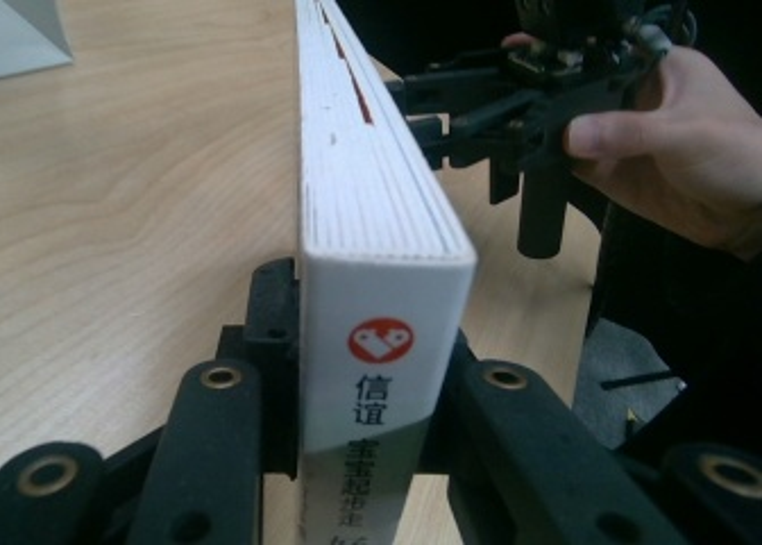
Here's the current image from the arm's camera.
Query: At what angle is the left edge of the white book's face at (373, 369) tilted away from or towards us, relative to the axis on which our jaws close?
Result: away by 1°
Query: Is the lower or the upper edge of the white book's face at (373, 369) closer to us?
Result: upper
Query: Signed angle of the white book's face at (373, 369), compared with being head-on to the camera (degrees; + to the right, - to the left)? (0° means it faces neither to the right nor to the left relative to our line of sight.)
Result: 10
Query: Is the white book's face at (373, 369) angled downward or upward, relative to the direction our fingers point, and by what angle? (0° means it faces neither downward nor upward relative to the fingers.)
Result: down by 16°
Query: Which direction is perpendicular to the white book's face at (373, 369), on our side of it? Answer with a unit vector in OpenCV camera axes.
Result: [0.15, 0.55, -0.82]
